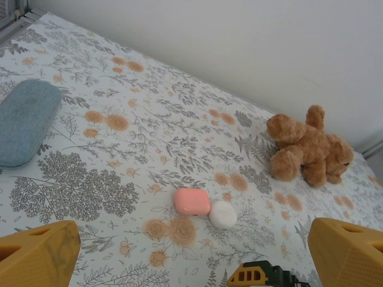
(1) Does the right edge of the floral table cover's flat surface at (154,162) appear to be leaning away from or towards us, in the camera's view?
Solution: away
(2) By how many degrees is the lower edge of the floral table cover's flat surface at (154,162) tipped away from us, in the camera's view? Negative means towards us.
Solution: -37
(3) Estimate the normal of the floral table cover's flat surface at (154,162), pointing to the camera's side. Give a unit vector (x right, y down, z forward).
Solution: (0.45, -0.62, -0.65)
